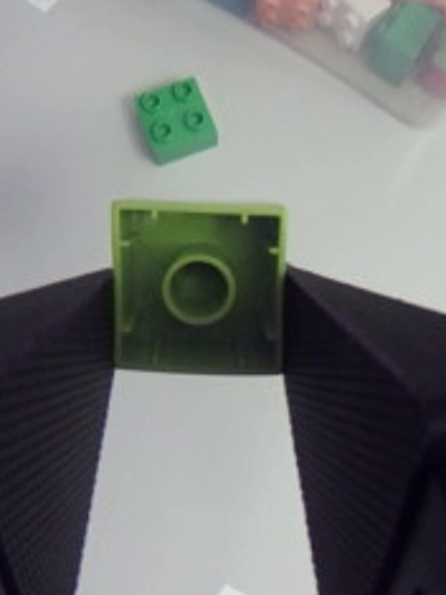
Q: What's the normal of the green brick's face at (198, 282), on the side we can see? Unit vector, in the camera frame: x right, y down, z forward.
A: x=0.04, y=0.18, z=-0.98
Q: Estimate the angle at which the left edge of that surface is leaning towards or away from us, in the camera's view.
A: 0 deg
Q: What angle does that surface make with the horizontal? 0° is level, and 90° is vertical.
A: 16 deg
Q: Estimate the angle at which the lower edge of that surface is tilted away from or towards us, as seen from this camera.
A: 9 deg away
